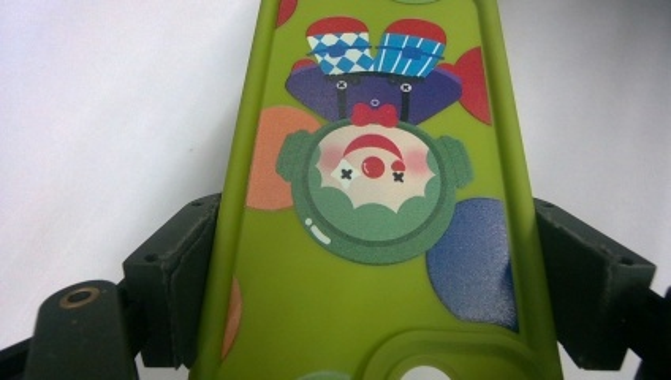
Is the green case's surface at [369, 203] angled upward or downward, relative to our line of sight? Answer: up
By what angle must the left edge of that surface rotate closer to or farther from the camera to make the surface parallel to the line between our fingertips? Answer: turn it closer to the camera by 1°
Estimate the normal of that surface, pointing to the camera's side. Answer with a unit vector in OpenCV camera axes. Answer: x=-0.02, y=-0.39, z=-0.92
